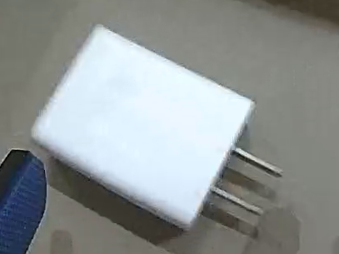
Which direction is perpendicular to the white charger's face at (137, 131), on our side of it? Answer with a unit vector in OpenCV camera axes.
(-0.05, -0.20, -0.98)
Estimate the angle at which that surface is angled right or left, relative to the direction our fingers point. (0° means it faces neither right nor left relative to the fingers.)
Right by 1°.
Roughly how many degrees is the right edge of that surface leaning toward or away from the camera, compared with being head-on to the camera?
Toward the camera by 6°.
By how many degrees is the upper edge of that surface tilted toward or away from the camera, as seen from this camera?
Away from the camera by 11°.
